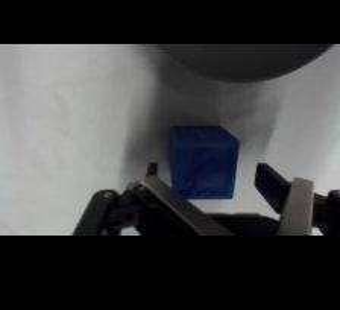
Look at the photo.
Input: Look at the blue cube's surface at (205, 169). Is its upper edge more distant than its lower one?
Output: no
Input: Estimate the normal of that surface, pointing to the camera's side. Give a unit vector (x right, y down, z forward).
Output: x=0.01, y=0.35, z=-0.94
